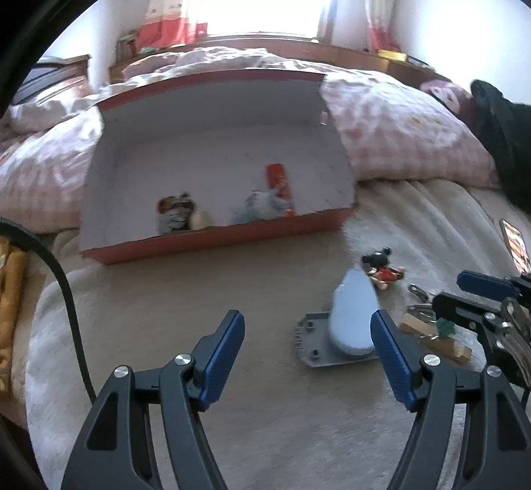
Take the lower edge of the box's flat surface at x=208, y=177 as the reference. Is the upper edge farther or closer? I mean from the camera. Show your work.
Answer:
Normal (right, down, forward): x=0.06, y=-0.31, z=-0.95
Result: Farther
